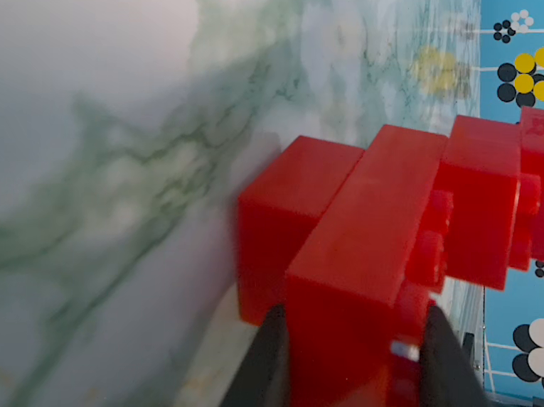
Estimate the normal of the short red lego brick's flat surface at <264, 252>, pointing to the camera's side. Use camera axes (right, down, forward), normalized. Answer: (-0.41, 0.43, -0.81)
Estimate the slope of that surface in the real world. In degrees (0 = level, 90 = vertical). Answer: 86 deg
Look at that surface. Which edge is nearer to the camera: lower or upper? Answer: upper
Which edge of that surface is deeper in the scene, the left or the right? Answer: left
